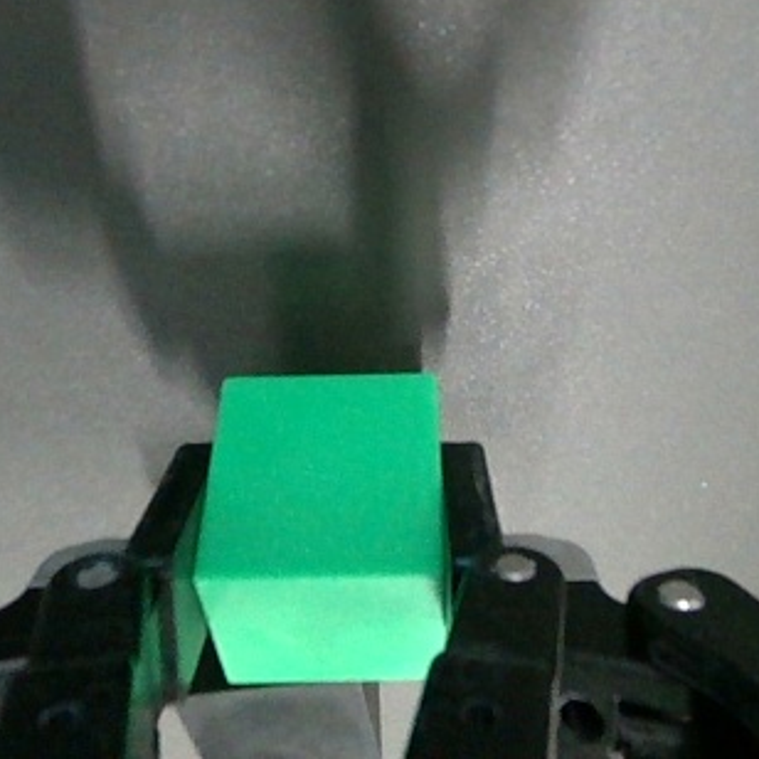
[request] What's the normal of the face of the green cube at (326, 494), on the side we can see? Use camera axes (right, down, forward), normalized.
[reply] (-0.01, -0.59, -0.80)
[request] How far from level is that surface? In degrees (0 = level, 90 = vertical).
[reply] 84 degrees
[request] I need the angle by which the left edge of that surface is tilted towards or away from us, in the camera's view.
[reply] 3 degrees away
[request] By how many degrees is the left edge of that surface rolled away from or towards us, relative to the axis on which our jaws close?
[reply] 1 degree towards
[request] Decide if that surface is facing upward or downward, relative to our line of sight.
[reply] up
